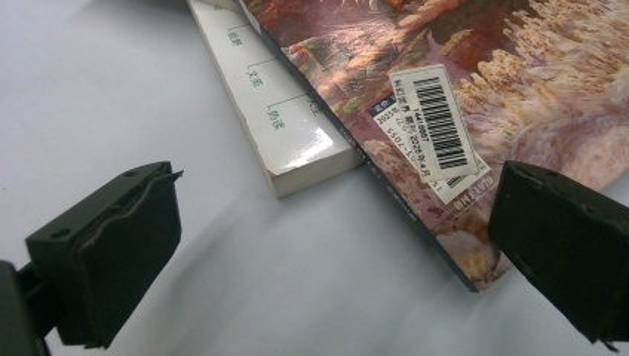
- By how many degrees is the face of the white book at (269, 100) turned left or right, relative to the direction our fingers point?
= 3° right.
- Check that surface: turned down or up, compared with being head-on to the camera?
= Up.
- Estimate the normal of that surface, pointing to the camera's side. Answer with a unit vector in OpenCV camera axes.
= (0.04, -0.43, -0.90)
